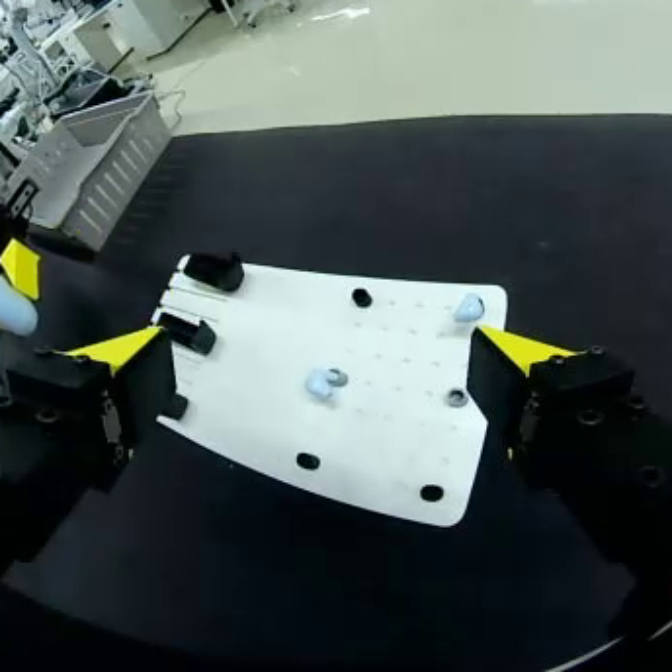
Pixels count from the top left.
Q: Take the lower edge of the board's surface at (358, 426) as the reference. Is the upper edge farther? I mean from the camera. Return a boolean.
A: True
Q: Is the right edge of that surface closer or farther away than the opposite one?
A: Closer.
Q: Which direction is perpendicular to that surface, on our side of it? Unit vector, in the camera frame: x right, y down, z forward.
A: [-0.36, -0.36, -0.86]
